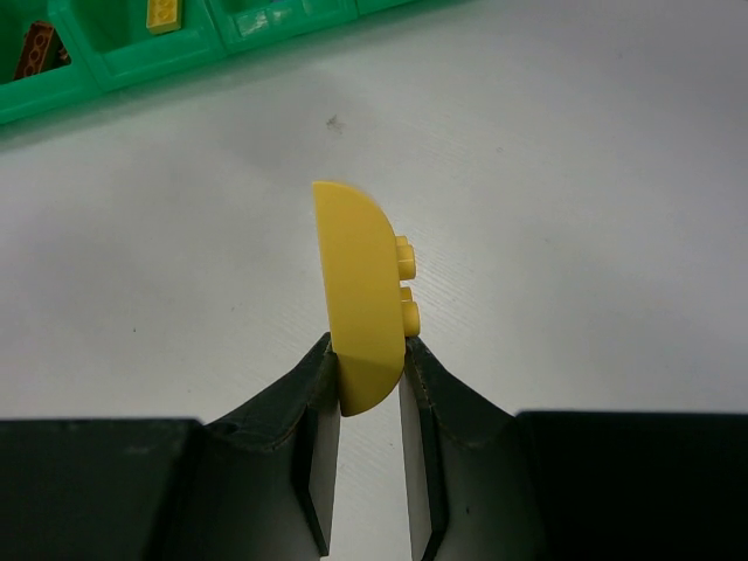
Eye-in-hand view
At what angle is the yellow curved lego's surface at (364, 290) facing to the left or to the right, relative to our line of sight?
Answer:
3 degrees right
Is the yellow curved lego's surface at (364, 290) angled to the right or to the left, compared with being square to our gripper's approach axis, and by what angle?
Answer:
7 degrees right
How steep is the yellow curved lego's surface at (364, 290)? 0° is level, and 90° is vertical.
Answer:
30 degrees
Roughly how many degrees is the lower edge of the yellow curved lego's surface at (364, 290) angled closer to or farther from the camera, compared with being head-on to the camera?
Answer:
11 degrees farther
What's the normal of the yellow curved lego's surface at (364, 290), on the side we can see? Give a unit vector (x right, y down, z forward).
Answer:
x=0.08, y=0.17, z=-0.98
